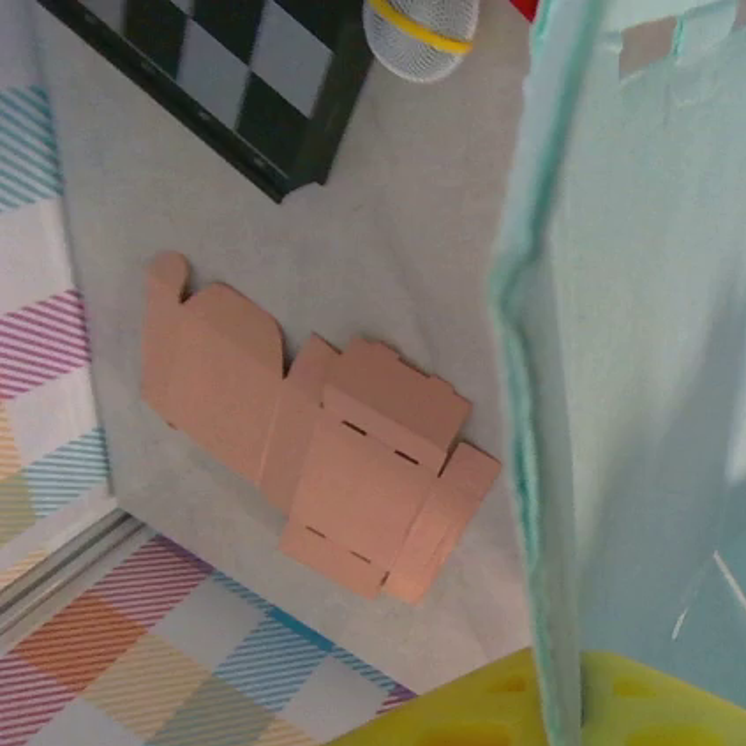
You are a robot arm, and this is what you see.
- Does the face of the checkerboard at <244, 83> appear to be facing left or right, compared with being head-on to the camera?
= left
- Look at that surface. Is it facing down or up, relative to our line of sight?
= down
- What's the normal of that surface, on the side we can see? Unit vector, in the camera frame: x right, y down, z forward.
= (-0.57, 0.49, -0.67)
